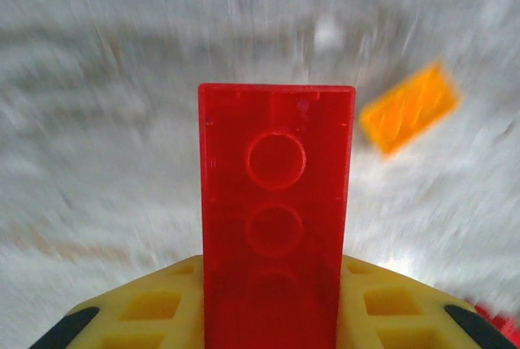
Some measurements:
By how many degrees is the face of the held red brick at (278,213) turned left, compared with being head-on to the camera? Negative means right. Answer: -6
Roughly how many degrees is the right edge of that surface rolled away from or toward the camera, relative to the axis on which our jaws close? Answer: 4° away from the camera
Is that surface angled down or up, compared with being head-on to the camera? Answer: Down
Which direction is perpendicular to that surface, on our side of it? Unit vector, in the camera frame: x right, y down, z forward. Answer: (0.05, 0.18, -0.98)
